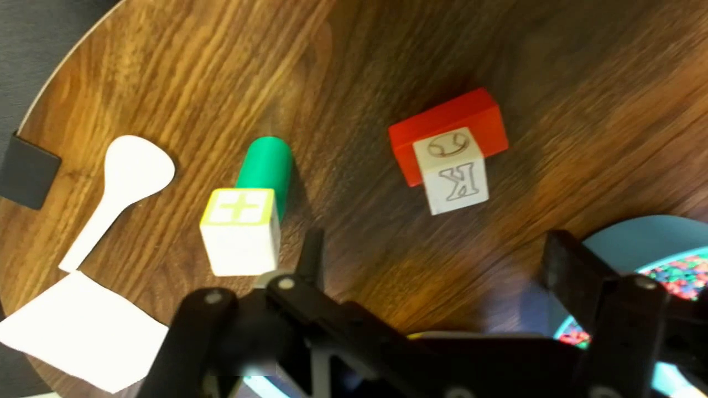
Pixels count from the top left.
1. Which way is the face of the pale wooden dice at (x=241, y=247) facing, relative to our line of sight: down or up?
down
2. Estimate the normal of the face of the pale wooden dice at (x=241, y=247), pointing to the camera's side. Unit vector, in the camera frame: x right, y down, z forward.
x=0.06, y=0.56, z=-0.83
